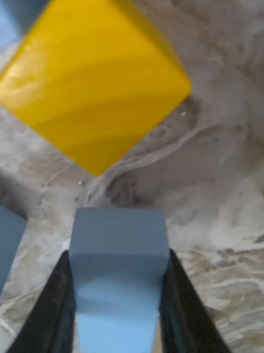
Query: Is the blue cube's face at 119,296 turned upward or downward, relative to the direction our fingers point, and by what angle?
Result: 2 degrees down
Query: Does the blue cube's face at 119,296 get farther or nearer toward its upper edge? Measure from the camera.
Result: nearer
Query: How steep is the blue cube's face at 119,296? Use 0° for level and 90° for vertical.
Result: 1 degree
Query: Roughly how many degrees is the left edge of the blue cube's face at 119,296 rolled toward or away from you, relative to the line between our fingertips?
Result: 2 degrees away
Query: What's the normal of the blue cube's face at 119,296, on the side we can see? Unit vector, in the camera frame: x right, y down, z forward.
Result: [0.00, 0.66, -0.75]
